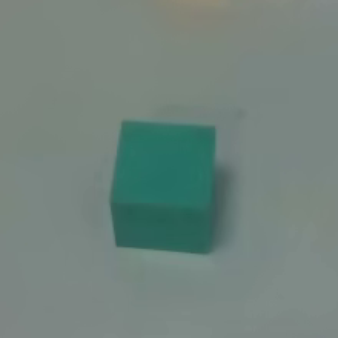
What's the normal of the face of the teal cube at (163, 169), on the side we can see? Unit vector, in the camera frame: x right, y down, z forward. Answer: x=-0.03, y=-0.52, z=-0.85
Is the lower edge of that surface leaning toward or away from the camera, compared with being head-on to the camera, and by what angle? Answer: 31° toward the camera
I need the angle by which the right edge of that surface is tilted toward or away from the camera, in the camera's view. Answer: 2° toward the camera
